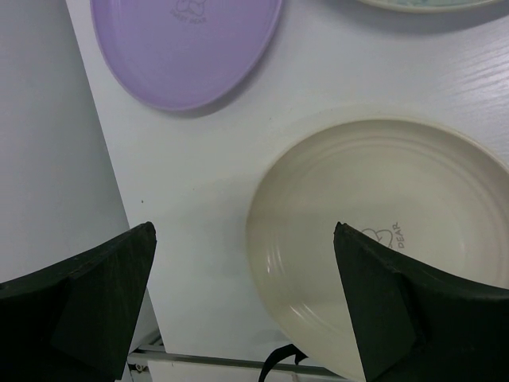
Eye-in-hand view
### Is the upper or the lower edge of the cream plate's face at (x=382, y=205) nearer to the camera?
The upper edge

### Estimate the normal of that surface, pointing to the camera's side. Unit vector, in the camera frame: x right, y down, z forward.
(-0.47, 0.18, -0.87)

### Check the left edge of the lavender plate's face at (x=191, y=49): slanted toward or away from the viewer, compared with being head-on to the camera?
Away from the viewer

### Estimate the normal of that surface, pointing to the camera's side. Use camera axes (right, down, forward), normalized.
(-0.45, 0.20, -0.87)

